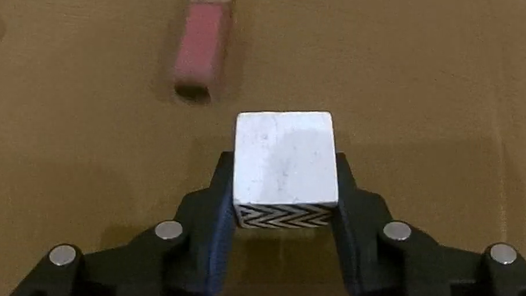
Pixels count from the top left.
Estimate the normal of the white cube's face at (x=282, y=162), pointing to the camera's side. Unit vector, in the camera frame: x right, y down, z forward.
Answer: [-0.04, -0.49, -0.87]
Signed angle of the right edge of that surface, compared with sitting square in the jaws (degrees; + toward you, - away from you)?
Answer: 0
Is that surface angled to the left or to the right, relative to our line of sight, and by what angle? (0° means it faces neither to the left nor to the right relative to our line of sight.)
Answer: 0 degrees
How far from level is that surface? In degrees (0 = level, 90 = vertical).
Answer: 4 degrees
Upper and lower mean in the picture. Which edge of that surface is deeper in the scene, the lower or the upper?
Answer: upper
